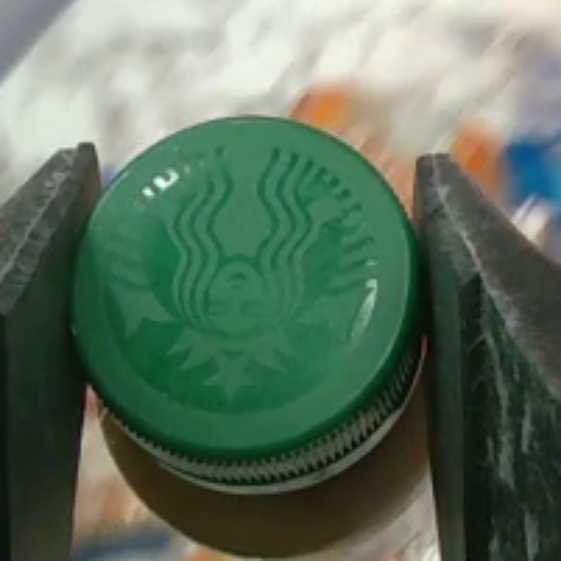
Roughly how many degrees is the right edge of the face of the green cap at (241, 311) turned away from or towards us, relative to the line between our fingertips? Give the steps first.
Normal (right, down, forward): (-0.15, -0.35, -0.93)
Line between the fingertips: (1.00, -0.01, -0.04)
Result: 6° towards.

